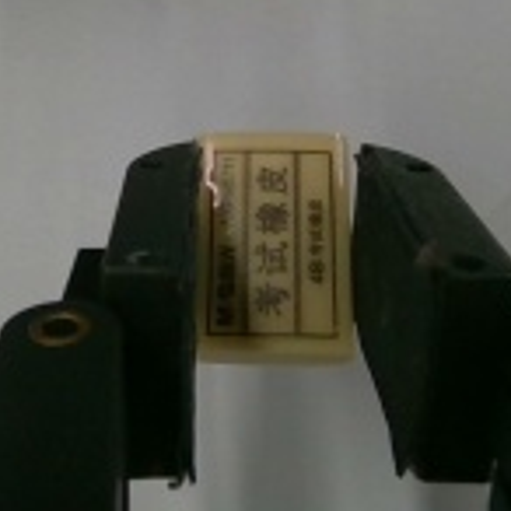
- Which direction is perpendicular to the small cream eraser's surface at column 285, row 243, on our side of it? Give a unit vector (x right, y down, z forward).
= [-0.03, -0.18, -0.98]
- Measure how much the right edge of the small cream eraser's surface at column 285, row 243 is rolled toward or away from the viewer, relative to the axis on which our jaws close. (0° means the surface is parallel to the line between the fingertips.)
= 6 degrees toward.
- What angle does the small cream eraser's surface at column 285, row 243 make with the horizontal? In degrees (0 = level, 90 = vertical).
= 6 degrees.
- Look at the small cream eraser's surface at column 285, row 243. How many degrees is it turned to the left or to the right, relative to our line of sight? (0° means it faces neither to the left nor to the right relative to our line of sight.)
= 0 degrees.
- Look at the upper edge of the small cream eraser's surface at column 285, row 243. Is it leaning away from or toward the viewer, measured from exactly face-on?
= Away.
